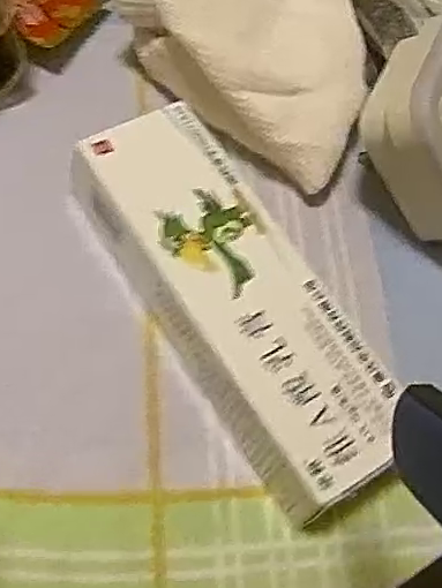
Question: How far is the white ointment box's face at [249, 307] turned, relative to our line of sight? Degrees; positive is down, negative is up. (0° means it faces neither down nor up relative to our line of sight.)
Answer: -27

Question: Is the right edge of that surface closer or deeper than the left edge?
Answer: deeper

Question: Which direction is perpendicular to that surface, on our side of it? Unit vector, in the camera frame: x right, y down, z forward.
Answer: x=0.20, y=-0.46, z=-0.87

